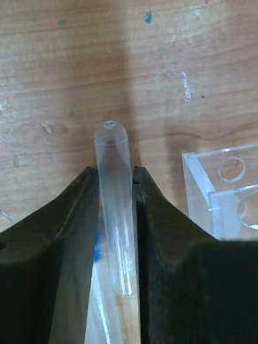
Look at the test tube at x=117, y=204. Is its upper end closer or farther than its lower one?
closer
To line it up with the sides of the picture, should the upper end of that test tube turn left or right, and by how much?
turn it right by 4°
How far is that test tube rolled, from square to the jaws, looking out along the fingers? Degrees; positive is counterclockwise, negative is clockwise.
4
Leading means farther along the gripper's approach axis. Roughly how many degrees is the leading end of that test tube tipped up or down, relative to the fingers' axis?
up by 61°
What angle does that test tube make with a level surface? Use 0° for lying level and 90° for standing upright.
1°
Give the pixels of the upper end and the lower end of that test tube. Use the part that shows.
x=111, y=120 and x=124, y=295
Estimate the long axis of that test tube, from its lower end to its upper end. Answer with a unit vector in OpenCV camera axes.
(-0.06, -0.89, -0.46)
